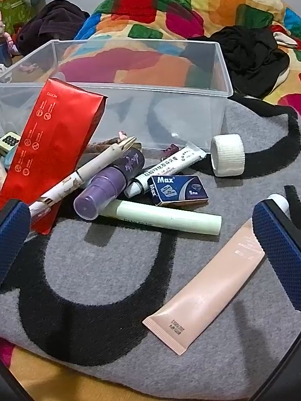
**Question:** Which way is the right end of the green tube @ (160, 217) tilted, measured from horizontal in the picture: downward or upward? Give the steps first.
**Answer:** Ends: right (221, 227); left (100, 205)
Result: down

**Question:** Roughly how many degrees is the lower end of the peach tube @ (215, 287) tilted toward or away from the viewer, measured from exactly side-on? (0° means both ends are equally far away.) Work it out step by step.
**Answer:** Ends: lower (161, 341); upper (262, 226)
Axis, upper to lower (right, down, forward): (-0.70, 0.57, -0.42)
Result: 23 degrees toward

